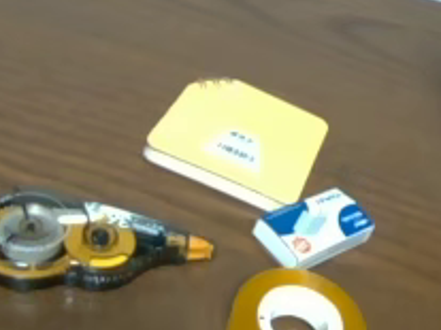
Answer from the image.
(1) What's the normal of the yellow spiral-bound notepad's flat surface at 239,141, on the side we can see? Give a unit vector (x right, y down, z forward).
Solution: x=0.23, y=-0.72, z=-0.65
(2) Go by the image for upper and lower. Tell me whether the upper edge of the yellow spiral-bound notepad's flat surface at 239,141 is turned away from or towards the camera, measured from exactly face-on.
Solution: away from the camera
